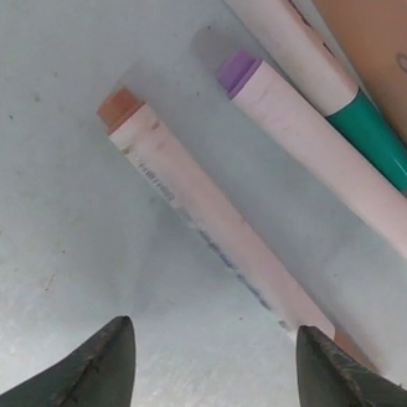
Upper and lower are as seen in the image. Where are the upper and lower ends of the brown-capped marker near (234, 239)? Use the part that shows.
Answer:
(103, 100) and (362, 375)
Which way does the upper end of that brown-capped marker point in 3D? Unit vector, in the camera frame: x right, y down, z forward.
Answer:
[-0.67, -0.70, -0.25]
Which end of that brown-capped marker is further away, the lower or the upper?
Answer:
Lower.
